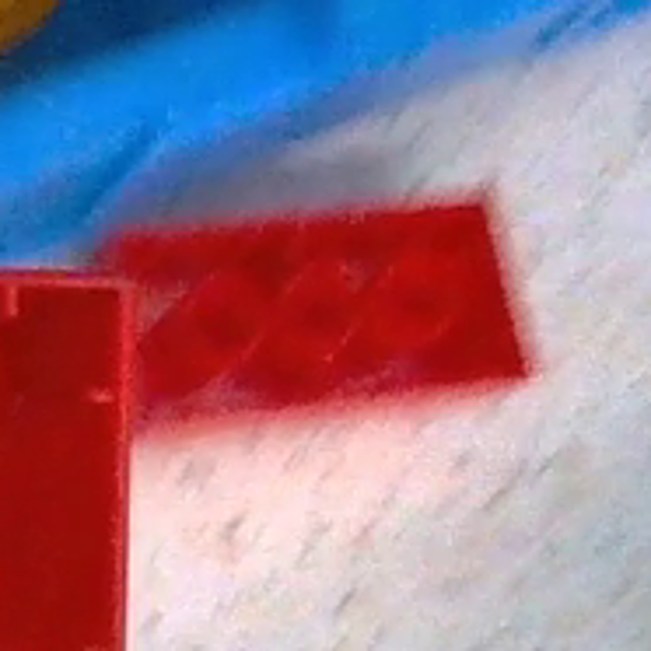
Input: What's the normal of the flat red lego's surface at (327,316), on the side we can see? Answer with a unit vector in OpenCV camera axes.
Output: (0.38, -0.21, -0.90)
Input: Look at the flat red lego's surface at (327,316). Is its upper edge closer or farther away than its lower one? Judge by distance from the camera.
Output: Farther away
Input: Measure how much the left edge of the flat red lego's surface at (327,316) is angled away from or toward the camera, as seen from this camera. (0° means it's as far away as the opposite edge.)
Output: Toward by 23°
